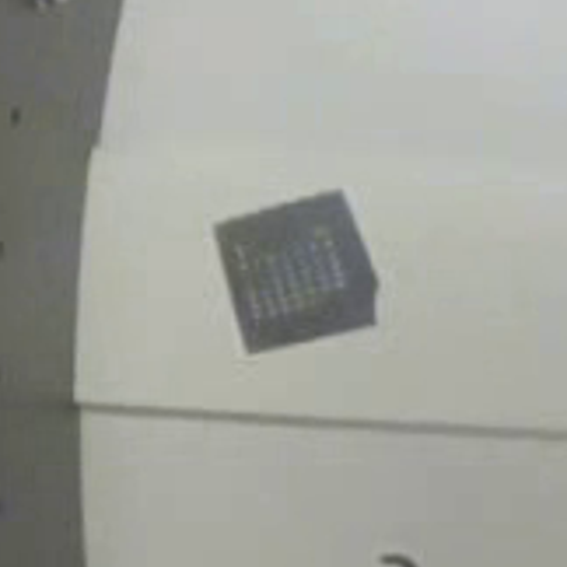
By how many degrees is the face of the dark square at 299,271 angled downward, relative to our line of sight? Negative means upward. -4
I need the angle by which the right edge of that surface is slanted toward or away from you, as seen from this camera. 11° toward
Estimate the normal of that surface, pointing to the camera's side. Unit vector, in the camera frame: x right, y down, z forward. (-0.20, -0.05, -0.98)
